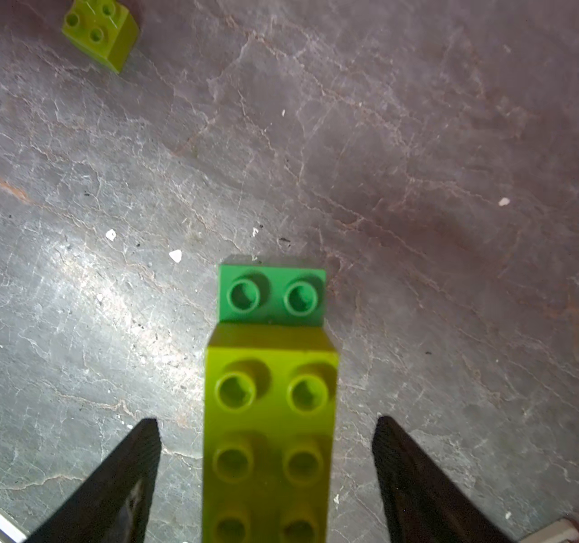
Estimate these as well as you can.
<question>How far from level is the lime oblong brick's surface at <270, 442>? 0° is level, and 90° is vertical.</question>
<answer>3 degrees</answer>
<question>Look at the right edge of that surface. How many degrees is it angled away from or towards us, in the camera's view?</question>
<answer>Away by 3 degrees</answer>
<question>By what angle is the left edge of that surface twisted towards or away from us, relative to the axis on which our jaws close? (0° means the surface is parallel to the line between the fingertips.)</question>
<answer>Towards by 2 degrees</answer>
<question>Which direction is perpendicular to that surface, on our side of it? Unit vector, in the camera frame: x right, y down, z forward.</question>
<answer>(0.11, 0.06, -0.99)</answer>
